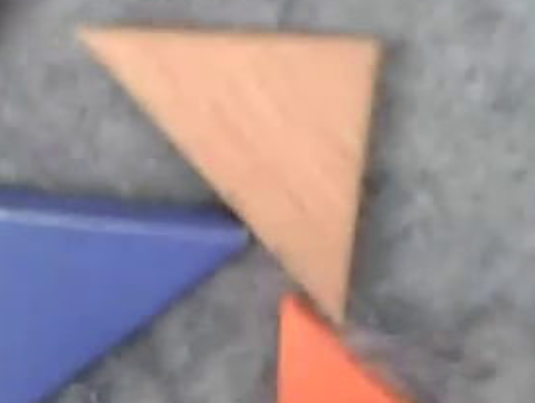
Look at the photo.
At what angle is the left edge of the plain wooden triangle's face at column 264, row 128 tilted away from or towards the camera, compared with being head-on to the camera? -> away from the camera by 2 deg
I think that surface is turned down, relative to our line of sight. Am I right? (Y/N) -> Y
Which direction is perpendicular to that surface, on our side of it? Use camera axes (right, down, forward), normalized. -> (-0.03, 0.24, -0.97)
